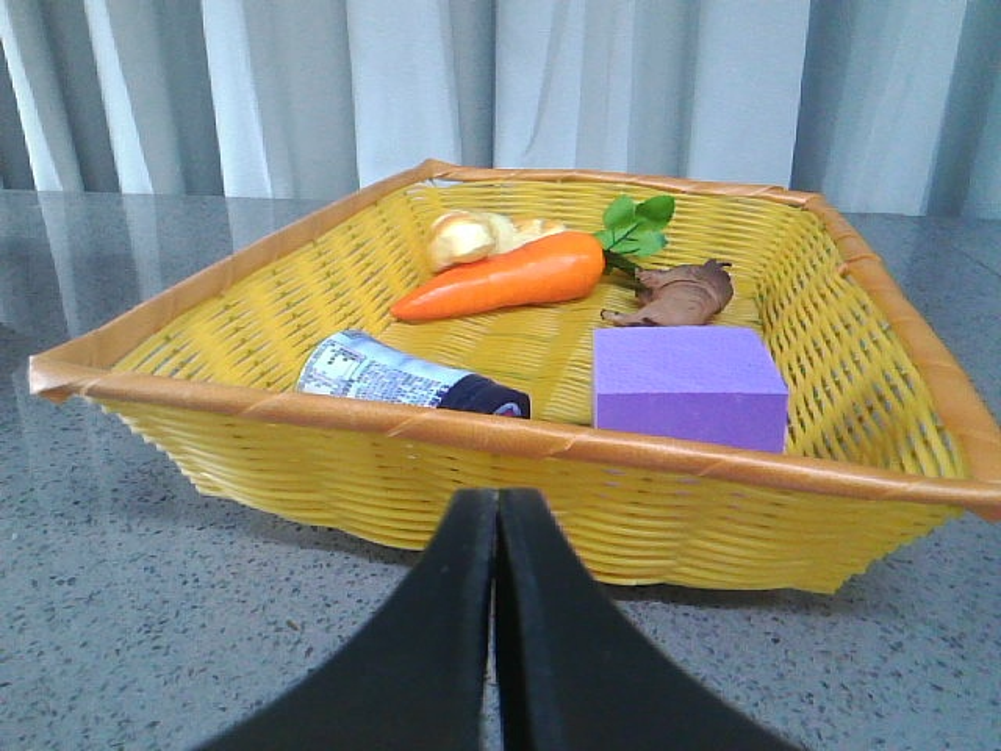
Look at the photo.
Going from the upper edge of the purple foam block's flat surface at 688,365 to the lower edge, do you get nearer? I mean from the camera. yes
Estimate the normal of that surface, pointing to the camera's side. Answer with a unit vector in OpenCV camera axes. [-0.06, -0.91, -0.42]
